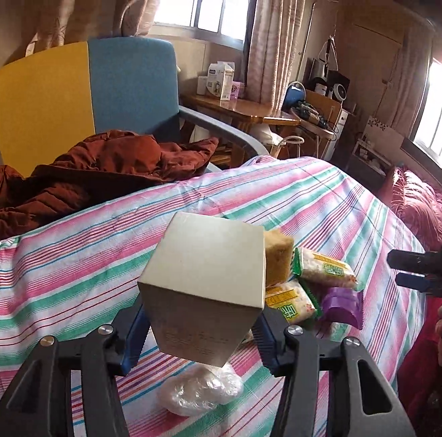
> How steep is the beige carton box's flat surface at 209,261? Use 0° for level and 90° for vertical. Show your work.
Normal (right, down, forward): x=0.12, y=-0.77, z=-0.63
Up: x=0.19, y=-0.74, z=-0.64
Result: 4°
